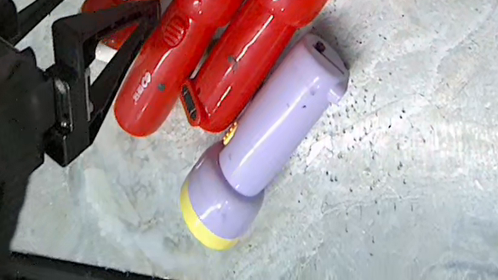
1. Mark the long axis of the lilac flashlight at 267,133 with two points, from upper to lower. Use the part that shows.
332,46 and 193,234
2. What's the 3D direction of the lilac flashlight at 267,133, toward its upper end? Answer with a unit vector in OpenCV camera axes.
[0.58, -0.63, -0.52]
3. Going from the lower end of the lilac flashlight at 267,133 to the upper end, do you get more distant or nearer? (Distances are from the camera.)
Nearer
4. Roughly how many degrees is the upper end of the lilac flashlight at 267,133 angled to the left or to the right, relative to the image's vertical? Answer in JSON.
{"direction": "right", "degrees": 36}
